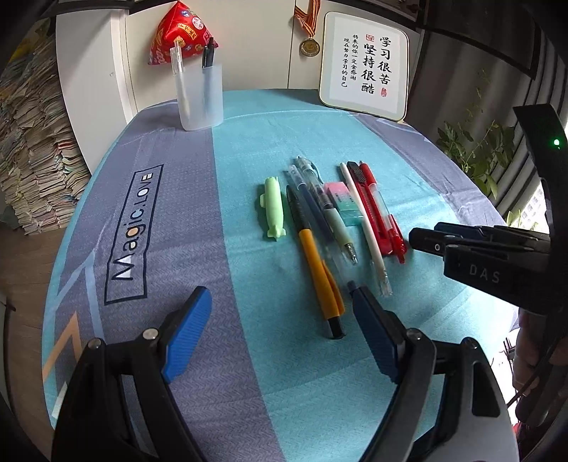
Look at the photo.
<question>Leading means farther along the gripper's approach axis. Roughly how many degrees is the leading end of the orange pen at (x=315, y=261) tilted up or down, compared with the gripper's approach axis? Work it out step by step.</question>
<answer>Ends: upper (x=286, y=186); lower (x=343, y=337)
Axis, lower to upper (right, down, forward): x=-0.24, y=-0.76, z=0.61
Fingers: x=-0.01, y=-0.26, z=0.97
Result: 36 degrees up</answer>
